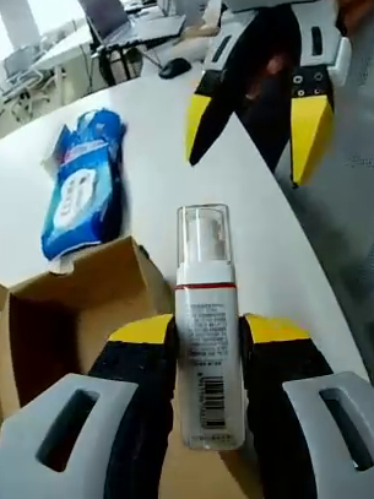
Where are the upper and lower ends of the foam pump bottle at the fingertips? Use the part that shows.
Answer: (202, 204) and (215, 450)
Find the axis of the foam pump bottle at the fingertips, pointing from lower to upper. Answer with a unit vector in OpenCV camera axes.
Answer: [-0.01, -0.93, 0.37]
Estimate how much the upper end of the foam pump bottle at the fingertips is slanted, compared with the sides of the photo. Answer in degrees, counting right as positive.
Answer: -3
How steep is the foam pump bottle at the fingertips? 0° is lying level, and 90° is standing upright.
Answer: 8 deg.
